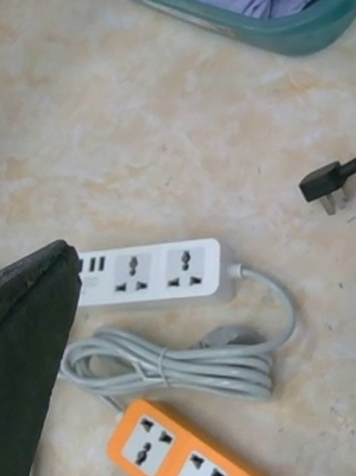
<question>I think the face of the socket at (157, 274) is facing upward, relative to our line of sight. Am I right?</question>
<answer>Yes</answer>
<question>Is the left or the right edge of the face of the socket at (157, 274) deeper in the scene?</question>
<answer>The left edge</answer>
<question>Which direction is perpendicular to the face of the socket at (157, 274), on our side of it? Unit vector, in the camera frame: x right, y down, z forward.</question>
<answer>x=-0.44, y=-0.31, z=-0.84</answer>
